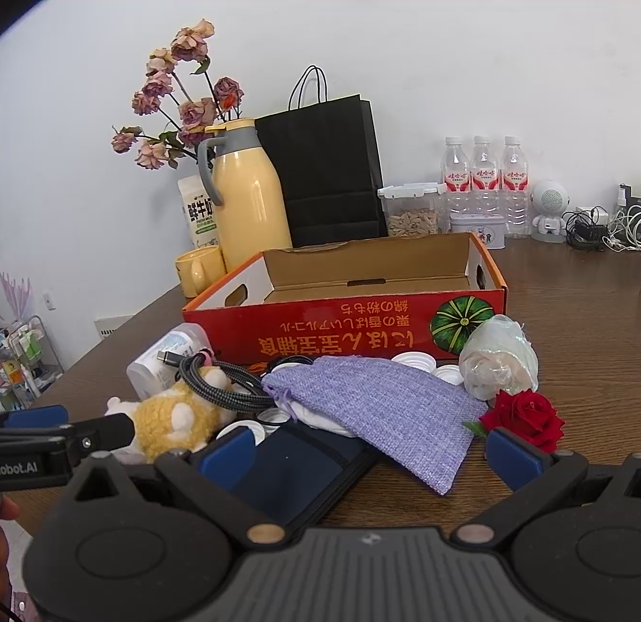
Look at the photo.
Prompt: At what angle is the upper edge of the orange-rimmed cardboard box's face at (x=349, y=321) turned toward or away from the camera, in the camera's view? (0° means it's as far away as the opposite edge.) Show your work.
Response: Normal (right, down, forward): [-0.24, 0.46, -0.86]
Result: 29° toward

